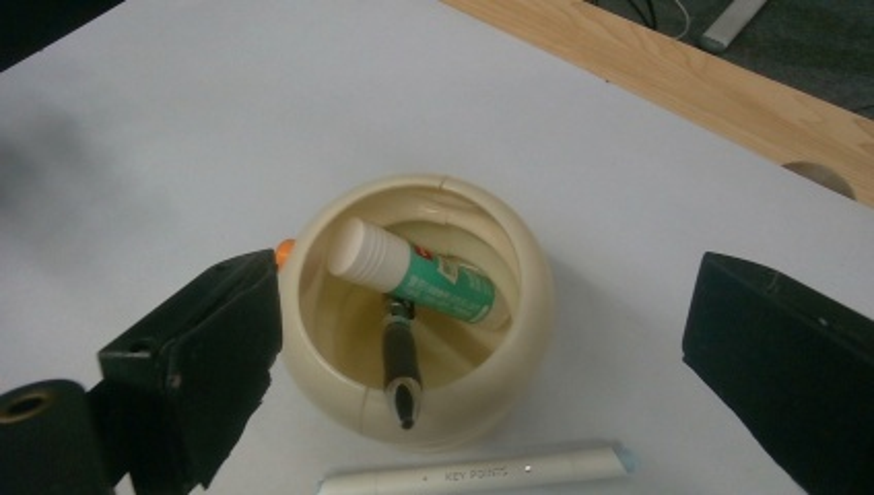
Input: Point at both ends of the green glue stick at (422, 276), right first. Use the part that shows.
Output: (510, 310) and (333, 242)
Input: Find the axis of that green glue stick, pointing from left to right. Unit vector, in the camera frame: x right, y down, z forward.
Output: x=0.74, y=0.33, z=0.58
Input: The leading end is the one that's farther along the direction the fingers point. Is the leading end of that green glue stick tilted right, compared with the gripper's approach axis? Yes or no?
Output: Yes.
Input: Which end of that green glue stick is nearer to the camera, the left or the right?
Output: Left.
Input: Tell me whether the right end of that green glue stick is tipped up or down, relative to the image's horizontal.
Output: Down.
